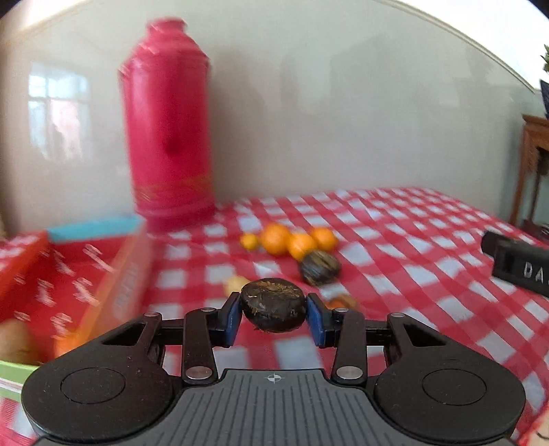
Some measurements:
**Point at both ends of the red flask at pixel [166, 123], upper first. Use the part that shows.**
[167, 18] and [177, 229]

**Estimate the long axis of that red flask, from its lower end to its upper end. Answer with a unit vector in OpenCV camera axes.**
(0.00, -0.92, -0.39)

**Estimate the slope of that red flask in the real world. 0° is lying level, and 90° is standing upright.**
89 deg.

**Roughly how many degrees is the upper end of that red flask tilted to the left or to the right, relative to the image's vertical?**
Left by 3 deg.

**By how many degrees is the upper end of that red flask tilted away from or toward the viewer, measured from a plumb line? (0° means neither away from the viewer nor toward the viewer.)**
Toward by 1 deg.

